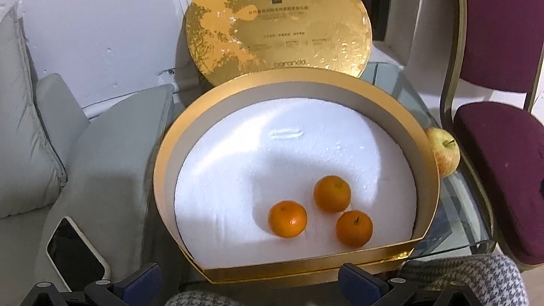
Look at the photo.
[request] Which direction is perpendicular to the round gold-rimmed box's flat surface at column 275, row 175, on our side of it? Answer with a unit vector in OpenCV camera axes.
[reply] x=-0.07, y=-0.65, z=-0.76
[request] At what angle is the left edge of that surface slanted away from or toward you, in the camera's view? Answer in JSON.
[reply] {"direction": "away", "degrees": 4}
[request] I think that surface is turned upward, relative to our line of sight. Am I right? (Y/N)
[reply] Y
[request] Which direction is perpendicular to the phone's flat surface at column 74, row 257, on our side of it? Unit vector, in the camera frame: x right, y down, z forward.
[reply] x=-0.15, y=-0.55, z=-0.82
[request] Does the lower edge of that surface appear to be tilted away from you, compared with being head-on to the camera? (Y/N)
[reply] N
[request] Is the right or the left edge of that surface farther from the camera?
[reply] left
